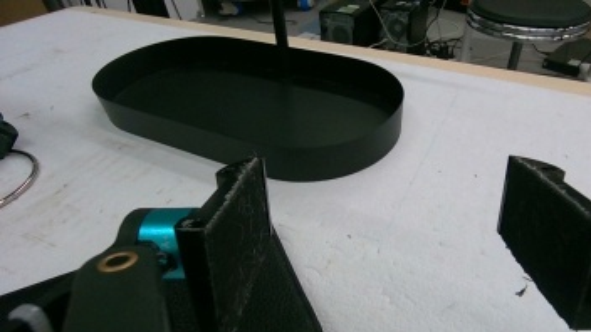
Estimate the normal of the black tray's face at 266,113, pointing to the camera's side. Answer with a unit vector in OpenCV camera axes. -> x=-0.13, y=-0.78, z=-0.61
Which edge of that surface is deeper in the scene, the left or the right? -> left
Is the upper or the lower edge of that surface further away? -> upper
